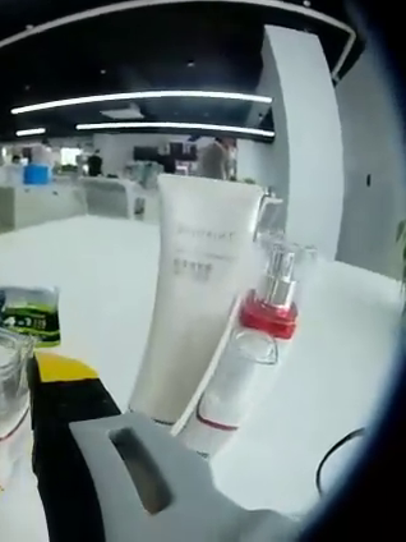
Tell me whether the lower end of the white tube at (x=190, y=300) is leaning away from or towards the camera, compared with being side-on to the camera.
away
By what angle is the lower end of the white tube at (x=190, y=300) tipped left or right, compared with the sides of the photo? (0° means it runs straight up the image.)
10° left
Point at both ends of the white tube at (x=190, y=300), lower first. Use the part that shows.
(x=154, y=422) and (x=198, y=174)
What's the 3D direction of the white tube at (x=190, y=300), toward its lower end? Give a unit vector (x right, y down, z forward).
[-0.12, 0.97, 0.22]
